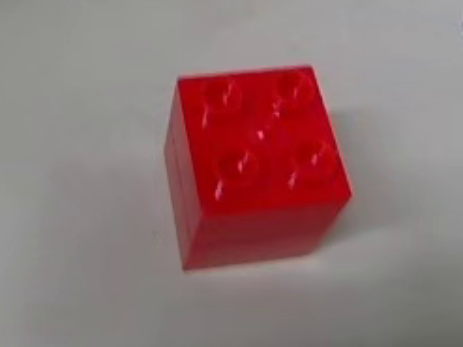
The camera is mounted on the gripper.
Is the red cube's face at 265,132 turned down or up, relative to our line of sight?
up
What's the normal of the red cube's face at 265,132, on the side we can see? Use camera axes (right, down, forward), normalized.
[0.07, -0.47, -0.88]
